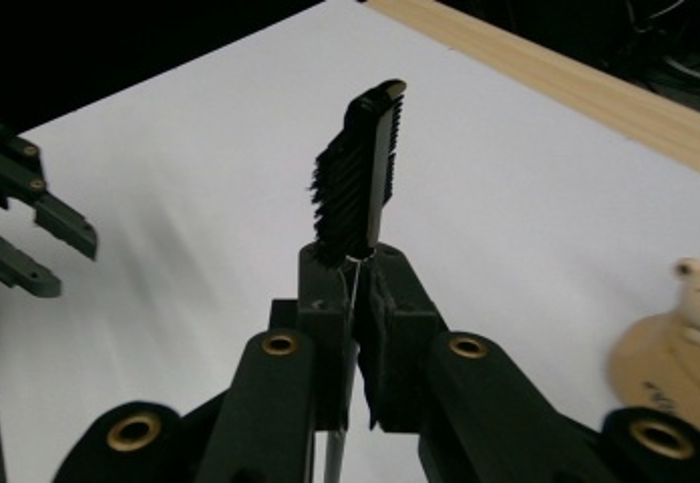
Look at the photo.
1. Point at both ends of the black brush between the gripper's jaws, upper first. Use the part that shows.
(382, 77) and (335, 268)
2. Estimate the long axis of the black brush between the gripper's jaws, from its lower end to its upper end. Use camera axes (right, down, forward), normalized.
[0.22, -0.89, -0.40]
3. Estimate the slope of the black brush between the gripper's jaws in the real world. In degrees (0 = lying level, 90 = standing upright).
57 degrees.
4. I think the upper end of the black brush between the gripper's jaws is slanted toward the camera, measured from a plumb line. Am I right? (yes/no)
No.
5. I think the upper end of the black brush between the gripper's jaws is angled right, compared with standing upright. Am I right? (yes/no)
Yes.
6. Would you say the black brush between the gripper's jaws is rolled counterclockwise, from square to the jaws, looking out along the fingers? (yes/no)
No.
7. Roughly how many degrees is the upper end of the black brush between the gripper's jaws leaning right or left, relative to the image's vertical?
14 degrees right.
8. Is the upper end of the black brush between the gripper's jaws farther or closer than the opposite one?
Closer.
